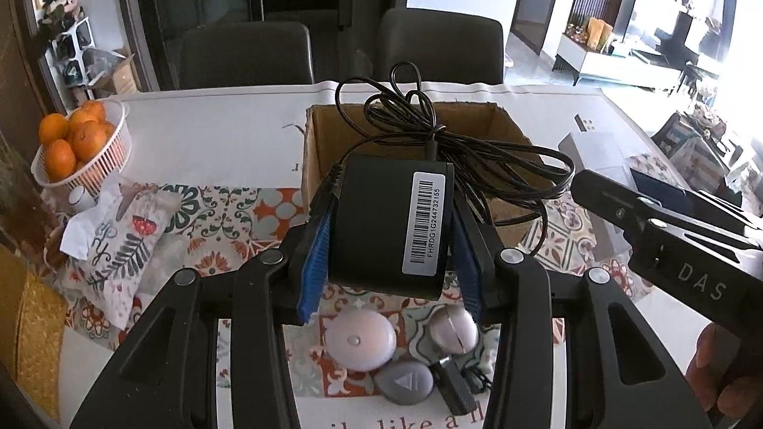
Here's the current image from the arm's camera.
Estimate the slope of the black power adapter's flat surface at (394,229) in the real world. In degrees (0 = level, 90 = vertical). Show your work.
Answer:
Normal (right, down, forward): (-0.06, -0.17, -0.98)
Up: (0.05, -0.57, -0.82)
Result: 26 degrees
